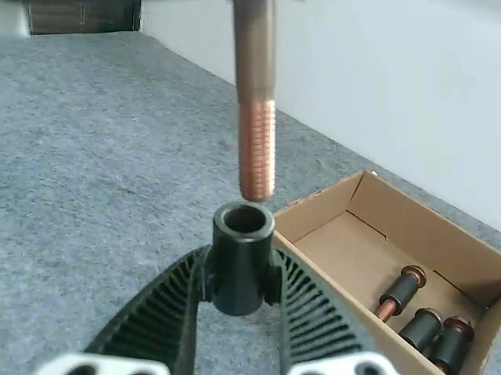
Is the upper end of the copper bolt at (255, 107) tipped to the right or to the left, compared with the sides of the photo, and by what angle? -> left by 1 degree
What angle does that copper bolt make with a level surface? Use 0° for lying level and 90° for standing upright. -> 71 degrees
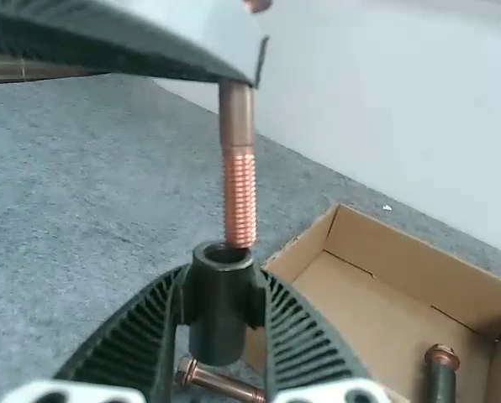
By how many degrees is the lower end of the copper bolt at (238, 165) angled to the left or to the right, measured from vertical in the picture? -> right by 3 degrees
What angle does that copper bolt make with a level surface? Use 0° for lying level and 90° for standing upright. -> 68 degrees
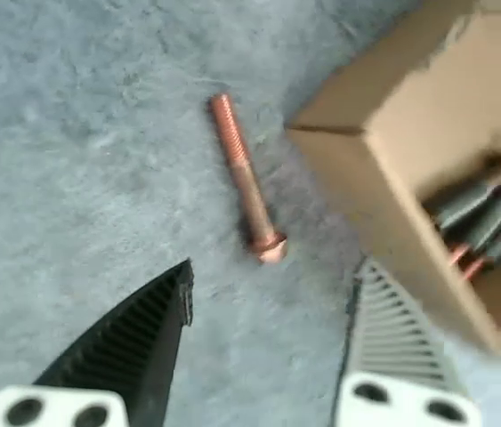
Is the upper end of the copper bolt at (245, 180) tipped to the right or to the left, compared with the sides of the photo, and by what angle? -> left by 19 degrees
